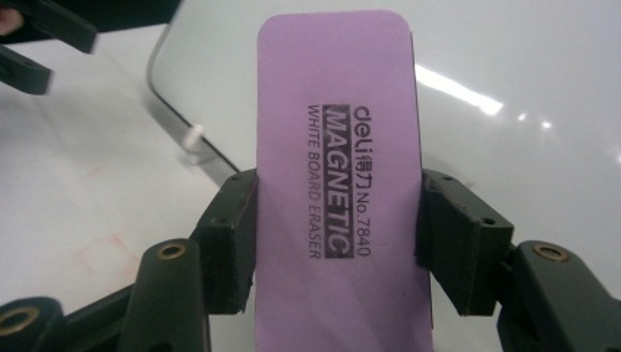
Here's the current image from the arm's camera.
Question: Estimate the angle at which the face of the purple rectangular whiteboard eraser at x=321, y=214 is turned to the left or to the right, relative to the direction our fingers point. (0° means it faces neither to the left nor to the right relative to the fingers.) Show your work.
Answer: Normal (right, down, forward): [-0.06, -0.11, -0.99]
Fingers: [-0.01, -0.31, 0.95]
Result: To the left by 5 degrees.

